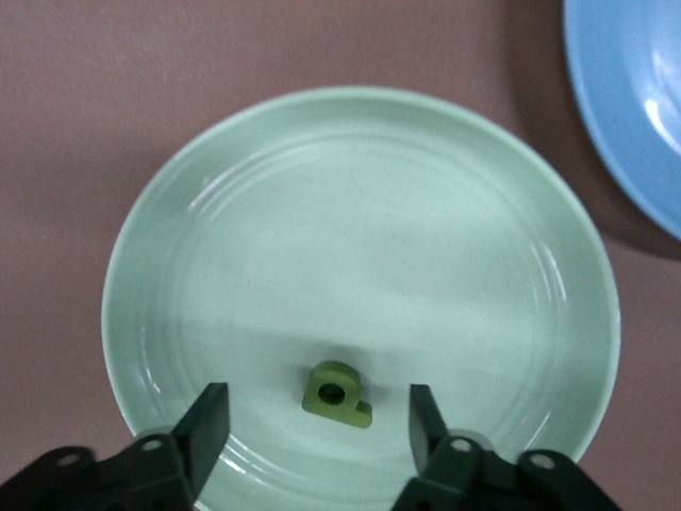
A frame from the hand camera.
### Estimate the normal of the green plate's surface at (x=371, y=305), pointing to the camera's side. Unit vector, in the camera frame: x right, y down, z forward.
[-0.08, 0.25, -0.96]

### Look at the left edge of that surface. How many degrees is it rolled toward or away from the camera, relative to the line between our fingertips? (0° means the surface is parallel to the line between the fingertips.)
4° away

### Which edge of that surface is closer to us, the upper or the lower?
upper

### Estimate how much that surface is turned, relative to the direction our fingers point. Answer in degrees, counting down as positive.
10

